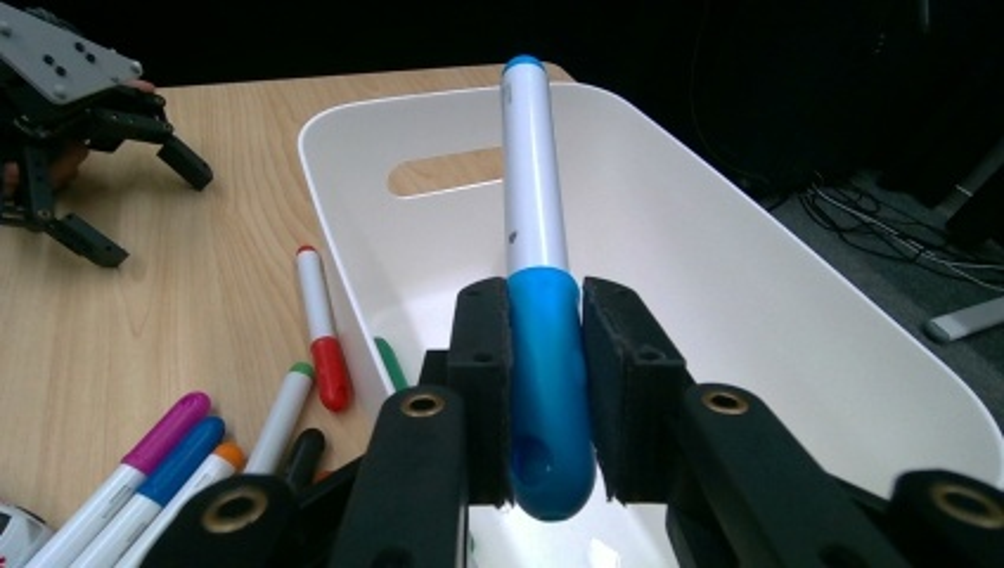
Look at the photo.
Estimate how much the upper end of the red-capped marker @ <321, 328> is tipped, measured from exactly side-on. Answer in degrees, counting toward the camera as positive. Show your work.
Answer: Ends: upper <305, 246>; lower <338, 410>
Axis, lower to upper (right, down, forward): [-0.37, -0.70, 0.61]
Result: -41
